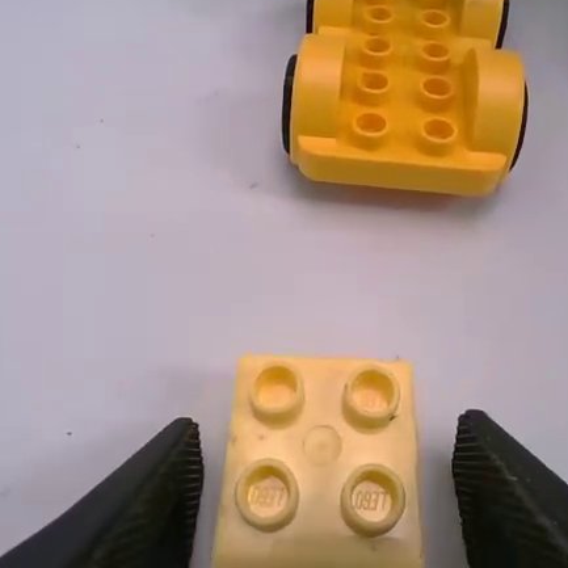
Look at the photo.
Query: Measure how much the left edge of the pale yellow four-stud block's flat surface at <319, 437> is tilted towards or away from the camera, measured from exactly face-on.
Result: 1 degree away
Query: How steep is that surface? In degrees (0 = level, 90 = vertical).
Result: 5 degrees
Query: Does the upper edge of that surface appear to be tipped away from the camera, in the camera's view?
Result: yes
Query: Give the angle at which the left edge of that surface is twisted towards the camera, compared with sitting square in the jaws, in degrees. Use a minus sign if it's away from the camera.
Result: 1
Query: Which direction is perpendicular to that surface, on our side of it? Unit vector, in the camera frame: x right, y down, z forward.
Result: x=-0.07, y=-0.44, z=-0.90
